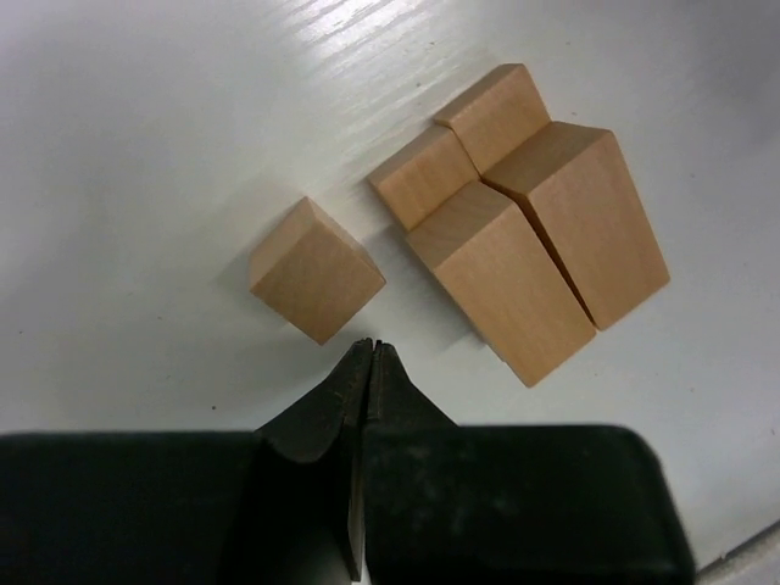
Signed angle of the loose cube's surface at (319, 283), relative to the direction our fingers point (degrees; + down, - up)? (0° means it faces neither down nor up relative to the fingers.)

-26

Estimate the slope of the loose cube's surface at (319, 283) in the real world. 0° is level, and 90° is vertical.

1°.

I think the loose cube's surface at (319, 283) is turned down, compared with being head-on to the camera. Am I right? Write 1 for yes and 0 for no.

1

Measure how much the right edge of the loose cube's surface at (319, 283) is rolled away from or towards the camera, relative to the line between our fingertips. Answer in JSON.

{"direction": "away", "degrees": 14}

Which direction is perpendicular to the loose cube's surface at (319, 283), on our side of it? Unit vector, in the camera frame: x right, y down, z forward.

(0.24, 0.39, -0.89)

